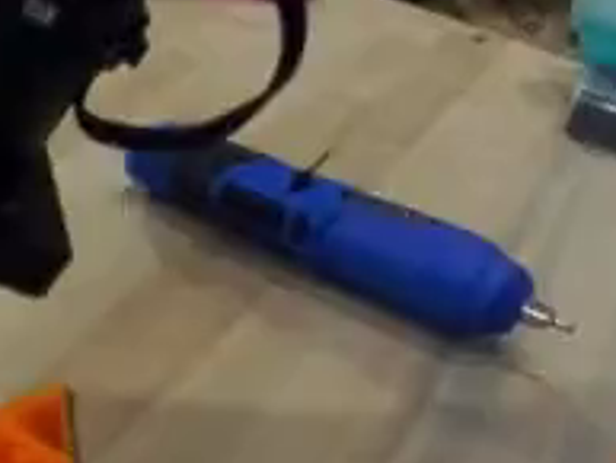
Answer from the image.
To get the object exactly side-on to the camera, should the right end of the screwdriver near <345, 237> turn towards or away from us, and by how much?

Turn it 15 deg away from us.

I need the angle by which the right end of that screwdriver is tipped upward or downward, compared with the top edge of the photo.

23 deg down.

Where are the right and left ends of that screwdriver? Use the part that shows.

<570, 334> and <132, 145>

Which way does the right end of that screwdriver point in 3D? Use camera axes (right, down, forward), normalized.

x=0.88, y=0.39, z=-0.28

